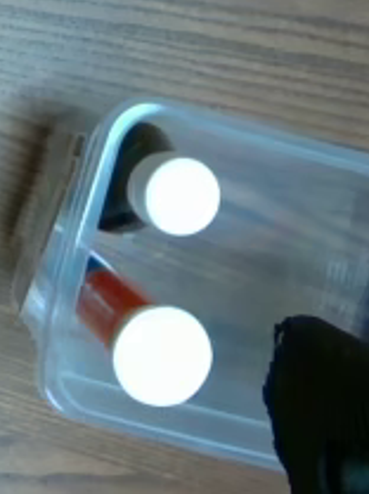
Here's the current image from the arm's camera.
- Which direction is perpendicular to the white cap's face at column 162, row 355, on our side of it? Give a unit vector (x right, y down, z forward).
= x=0.37, y=0.24, z=-0.90
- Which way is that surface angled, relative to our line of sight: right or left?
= Right.
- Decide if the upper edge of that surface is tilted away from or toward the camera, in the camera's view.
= Toward.
